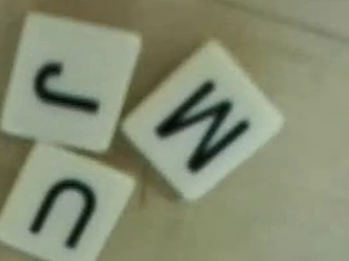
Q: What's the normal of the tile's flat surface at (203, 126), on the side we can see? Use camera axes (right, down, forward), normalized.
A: [0.17, 0.22, -0.96]
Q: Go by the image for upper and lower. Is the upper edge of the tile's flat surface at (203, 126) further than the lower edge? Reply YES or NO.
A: NO
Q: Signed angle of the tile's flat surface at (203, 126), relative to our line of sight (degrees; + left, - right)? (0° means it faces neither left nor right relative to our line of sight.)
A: -12
